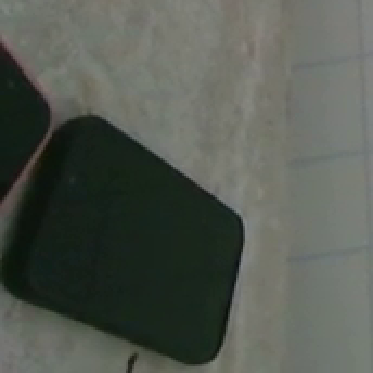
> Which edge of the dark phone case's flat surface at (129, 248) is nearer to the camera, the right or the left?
the left edge
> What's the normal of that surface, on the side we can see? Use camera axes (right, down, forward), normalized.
[0.85, -0.05, -0.52]
